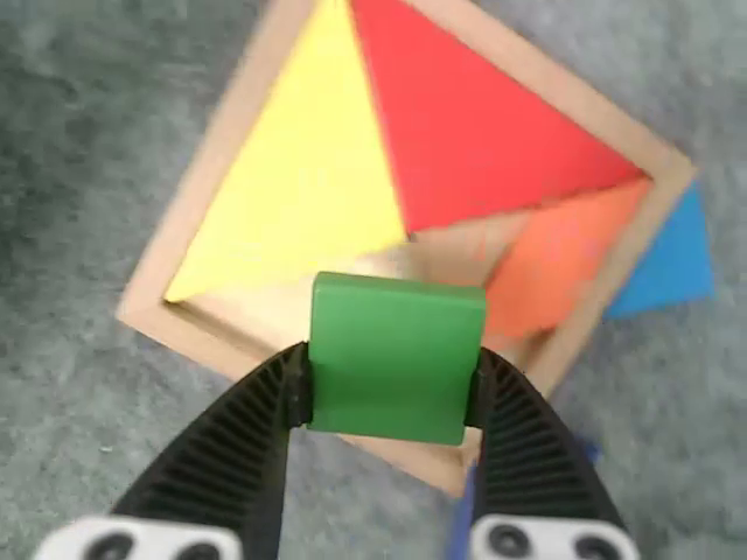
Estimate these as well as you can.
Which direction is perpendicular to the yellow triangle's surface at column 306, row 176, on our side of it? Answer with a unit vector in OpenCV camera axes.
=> x=0.05, y=0.20, z=-0.98
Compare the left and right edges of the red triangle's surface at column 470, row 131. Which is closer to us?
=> Left
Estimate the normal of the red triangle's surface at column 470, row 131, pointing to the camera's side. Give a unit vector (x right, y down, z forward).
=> x=0.07, y=0.20, z=-0.98
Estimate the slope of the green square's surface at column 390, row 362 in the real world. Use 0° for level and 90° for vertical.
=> 8°
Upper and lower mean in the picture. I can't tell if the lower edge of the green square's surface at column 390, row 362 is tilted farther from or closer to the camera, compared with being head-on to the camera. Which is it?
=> Farther
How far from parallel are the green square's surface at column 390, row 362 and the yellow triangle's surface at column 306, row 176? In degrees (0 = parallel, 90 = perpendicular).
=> 6°
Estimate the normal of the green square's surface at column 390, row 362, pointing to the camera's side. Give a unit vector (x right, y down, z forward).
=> x=-0.02, y=0.28, z=-0.96
